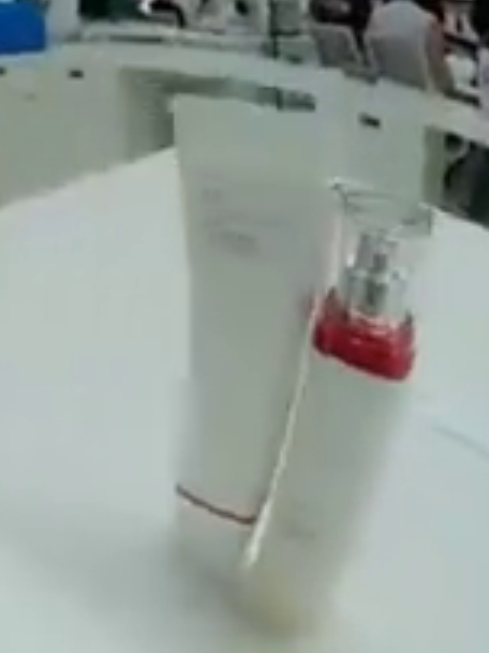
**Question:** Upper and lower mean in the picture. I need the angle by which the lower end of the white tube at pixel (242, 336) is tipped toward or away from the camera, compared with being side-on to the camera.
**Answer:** 23 degrees away from the camera

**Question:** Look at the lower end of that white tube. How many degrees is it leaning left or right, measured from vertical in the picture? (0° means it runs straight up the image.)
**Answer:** 3 degrees left

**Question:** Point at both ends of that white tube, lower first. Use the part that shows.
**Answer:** (210, 572) and (235, 99)

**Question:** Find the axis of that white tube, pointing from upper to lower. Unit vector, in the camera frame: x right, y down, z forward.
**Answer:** x=-0.08, y=0.94, z=0.34

